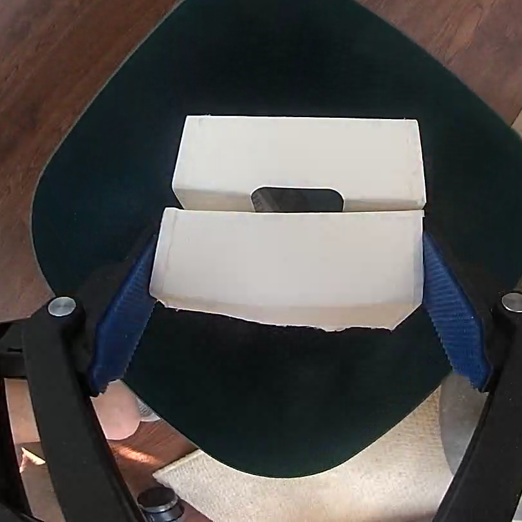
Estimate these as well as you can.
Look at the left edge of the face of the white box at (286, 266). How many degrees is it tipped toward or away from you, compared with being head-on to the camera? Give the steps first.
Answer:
Normal (right, down, forward): (-0.06, -0.20, -0.98)
Result: 0°
